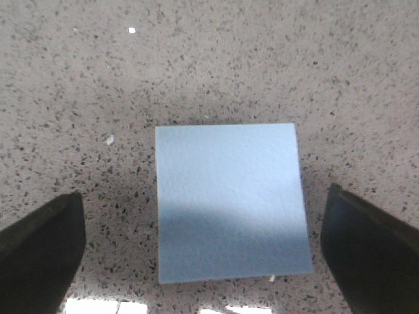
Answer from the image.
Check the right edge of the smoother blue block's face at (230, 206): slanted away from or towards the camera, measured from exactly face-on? Away.
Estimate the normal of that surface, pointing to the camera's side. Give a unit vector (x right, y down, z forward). [0.10, -0.21, -0.97]
